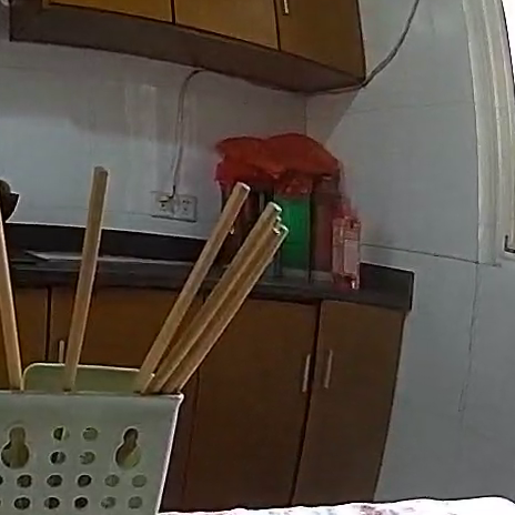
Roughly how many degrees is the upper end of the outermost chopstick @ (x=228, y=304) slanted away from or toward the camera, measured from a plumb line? 1° toward
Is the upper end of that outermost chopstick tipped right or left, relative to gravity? right
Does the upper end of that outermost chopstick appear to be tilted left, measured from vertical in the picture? no
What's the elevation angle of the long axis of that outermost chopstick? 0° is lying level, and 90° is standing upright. 63°
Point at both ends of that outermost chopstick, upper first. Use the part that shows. (x=284, y=210) and (x=168, y=397)
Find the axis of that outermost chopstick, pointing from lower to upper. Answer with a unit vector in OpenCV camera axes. x=0.54, y=-0.84, z=0.02
